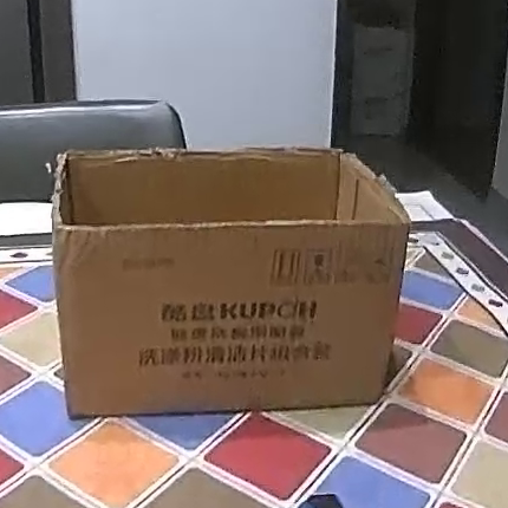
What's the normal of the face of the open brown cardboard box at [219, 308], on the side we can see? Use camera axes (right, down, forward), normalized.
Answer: (0.17, 0.46, -0.87)
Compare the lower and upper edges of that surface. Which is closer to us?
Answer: the upper edge
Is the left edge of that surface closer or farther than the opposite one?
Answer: closer
